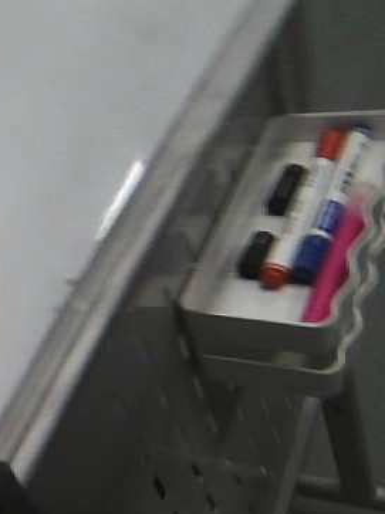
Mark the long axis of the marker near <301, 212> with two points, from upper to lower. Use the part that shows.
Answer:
<338, 130> and <267, 288>
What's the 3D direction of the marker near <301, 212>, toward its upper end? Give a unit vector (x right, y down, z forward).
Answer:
(0.33, -0.69, 0.64)
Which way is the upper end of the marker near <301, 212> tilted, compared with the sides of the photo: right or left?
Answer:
Right.
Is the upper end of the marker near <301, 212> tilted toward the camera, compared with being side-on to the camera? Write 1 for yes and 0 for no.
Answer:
0
